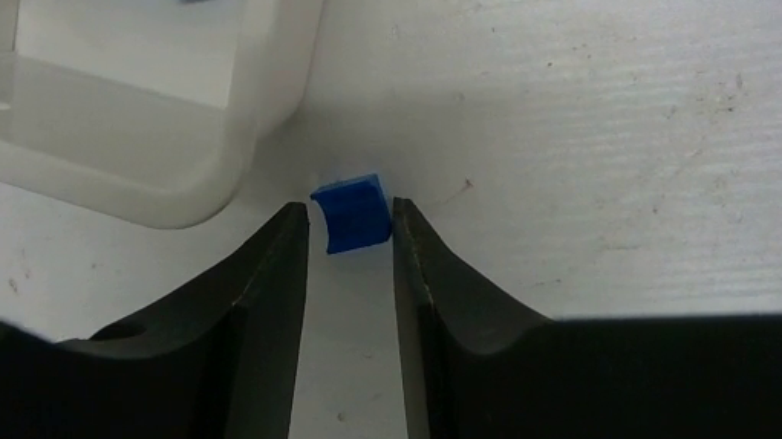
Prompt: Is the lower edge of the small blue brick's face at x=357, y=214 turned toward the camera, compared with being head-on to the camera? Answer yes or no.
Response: No

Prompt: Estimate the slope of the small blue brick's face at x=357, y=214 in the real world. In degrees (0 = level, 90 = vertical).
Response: 1 deg

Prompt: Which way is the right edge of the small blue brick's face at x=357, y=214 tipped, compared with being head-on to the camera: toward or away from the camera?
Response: Toward the camera

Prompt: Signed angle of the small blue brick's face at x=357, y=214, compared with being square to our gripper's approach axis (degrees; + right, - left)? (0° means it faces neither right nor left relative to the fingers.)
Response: -13

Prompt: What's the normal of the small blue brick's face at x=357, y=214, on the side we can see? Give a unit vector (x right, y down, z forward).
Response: [-0.15, 0.28, -0.95]

